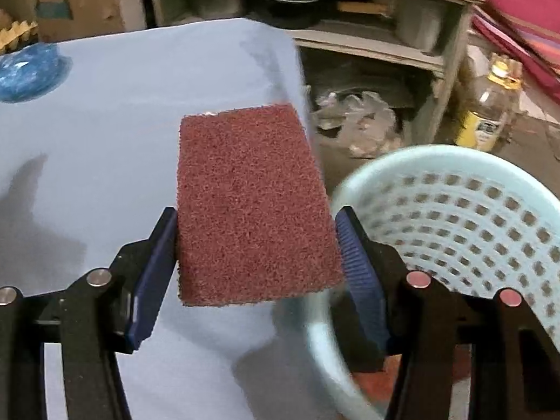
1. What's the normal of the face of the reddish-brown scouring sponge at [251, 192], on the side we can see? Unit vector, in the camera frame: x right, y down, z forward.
(0.02, -0.57, -0.82)
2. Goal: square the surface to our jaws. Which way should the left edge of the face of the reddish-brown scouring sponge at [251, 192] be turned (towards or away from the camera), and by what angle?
Turn it towards the camera by 2 deg
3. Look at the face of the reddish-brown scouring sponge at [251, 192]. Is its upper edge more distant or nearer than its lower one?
More distant
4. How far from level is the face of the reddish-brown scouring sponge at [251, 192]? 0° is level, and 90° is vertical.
1 deg
